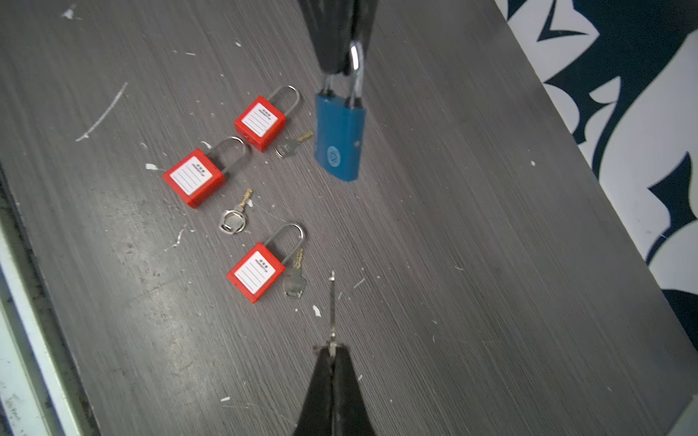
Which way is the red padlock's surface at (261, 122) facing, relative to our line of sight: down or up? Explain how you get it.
Normal (right, down, forward): x=0.26, y=-0.21, z=-0.94
Result: Up

